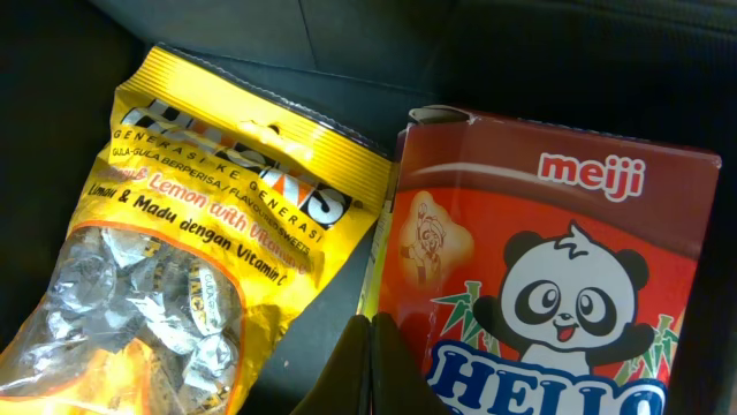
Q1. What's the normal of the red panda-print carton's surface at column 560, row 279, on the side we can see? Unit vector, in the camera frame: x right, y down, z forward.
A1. (-0.02, -0.03, -1.00)

